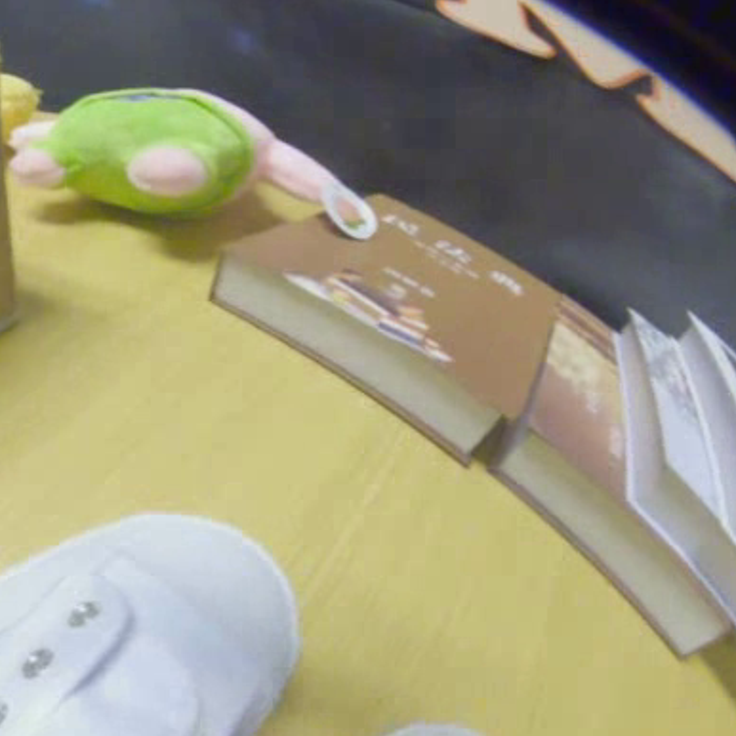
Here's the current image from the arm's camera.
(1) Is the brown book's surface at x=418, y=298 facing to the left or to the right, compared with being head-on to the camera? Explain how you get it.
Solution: Normal (right, down, forward): (0.39, -0.73, -0.55)
Result: To the right.
